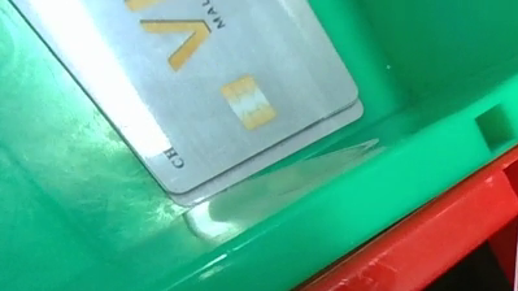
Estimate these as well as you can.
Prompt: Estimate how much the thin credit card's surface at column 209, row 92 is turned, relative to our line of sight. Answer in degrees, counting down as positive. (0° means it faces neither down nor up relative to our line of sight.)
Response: -12

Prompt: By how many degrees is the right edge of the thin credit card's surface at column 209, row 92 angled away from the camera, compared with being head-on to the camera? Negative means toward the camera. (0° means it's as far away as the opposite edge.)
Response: 6

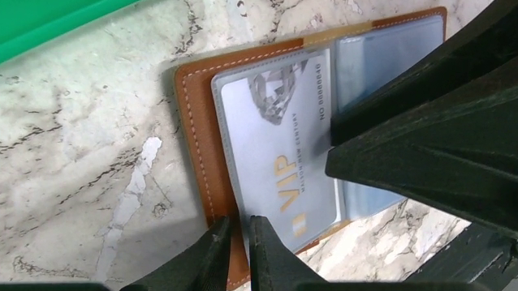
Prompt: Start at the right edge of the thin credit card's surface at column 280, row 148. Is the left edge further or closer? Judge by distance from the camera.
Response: closer

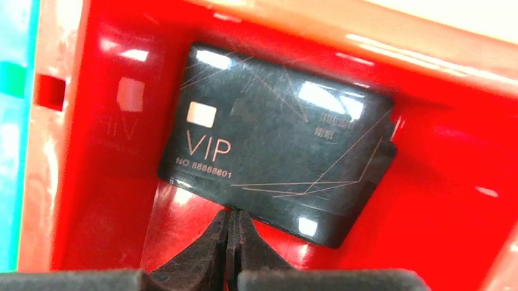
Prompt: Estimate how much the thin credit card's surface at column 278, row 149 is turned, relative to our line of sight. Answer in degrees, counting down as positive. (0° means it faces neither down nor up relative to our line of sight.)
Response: 11

